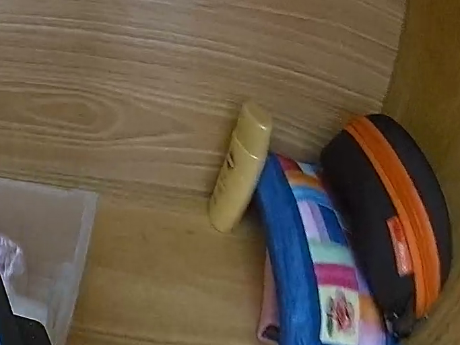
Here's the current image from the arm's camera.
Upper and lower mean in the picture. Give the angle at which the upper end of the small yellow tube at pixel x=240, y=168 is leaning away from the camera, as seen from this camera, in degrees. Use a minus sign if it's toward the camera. -29
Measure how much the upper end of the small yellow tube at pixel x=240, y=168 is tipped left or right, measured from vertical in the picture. 17 deg right
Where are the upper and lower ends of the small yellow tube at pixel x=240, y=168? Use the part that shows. x=257, y=104 and x=218, y=231
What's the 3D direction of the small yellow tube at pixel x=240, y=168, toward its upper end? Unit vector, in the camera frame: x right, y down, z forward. (0.29, -0.83, -0.48)
